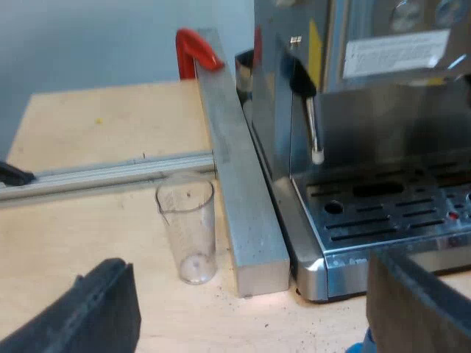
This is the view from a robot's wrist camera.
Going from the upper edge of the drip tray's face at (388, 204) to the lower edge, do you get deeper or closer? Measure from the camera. Closer
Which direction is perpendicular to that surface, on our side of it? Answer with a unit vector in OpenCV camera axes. x=-0.04, y=-0.76, z=-0.65
